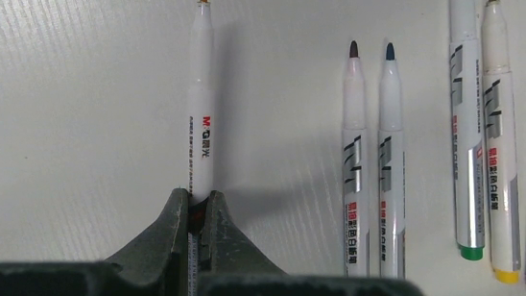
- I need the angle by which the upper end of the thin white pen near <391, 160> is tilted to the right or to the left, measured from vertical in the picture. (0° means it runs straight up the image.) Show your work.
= Ends: upper <389, 42>; lower <392, 278>
Result: 1 deg left
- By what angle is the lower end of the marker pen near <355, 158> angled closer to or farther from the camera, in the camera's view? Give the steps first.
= Ends: lower <356, 276>; upper <352, 41>
Axis, upper to lower (right, down, forward): [0.06, 0.99, 0.15]
Result: 11 deg farther
